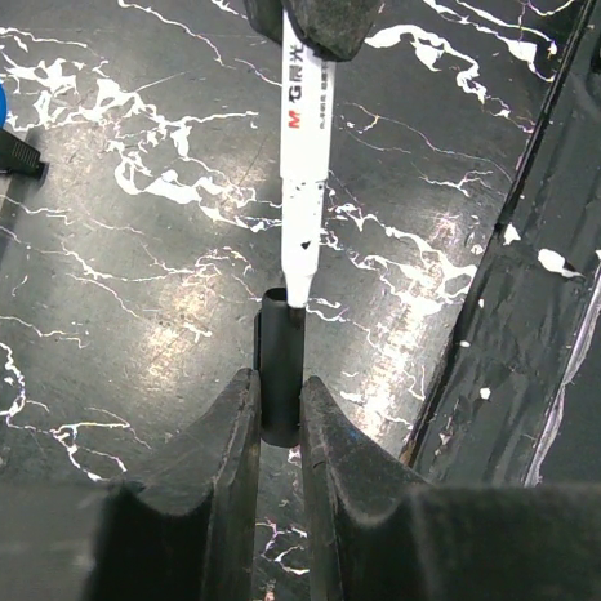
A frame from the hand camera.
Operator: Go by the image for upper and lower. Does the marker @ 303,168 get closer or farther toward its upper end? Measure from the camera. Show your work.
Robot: Ends: upper 309,12; lower 299,307
Axis, lower to upper (right, down, forward): [0.03, -0.88, -0.46]
Result: Closer
